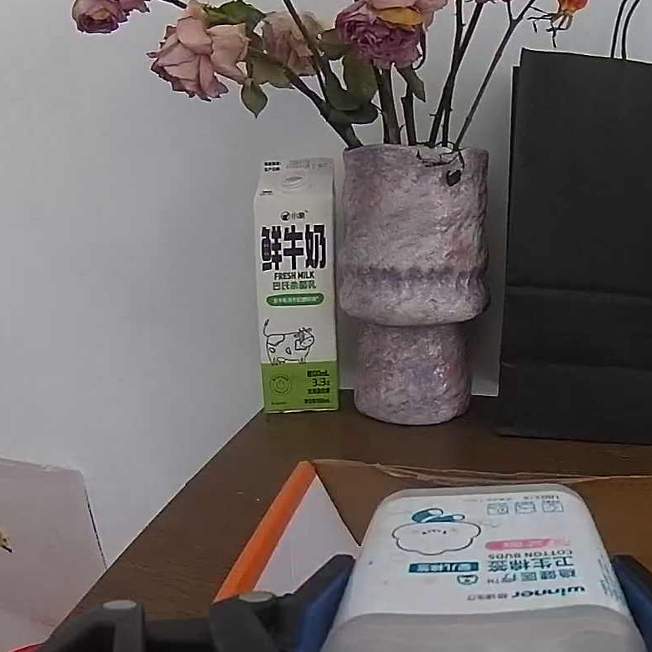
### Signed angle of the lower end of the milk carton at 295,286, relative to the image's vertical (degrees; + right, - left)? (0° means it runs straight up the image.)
3

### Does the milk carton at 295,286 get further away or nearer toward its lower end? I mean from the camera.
Further away

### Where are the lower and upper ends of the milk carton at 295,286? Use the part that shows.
305,413 and 290,159

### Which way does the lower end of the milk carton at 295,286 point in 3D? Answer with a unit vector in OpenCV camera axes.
x=0.07, y=0.98, z=0.20

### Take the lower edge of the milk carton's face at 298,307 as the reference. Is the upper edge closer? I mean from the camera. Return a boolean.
True

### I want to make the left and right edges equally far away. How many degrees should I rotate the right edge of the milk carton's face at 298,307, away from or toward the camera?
Turn it away from the camera by 6 degrees

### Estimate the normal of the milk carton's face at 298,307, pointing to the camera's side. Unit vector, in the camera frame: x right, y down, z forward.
x=-0.06, y=0.21, z=-0.98

